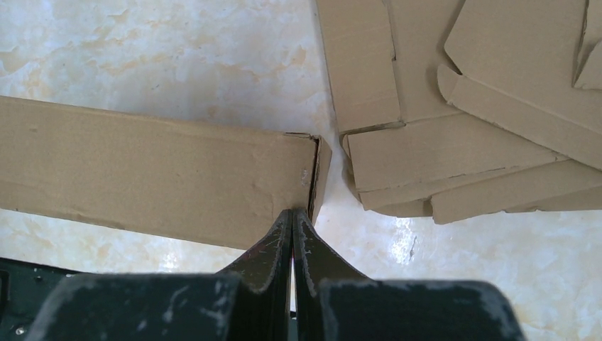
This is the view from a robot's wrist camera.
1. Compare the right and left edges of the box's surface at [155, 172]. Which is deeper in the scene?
Left.
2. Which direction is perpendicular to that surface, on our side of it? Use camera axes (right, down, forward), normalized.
[-0.10, -0.02, -0.99]
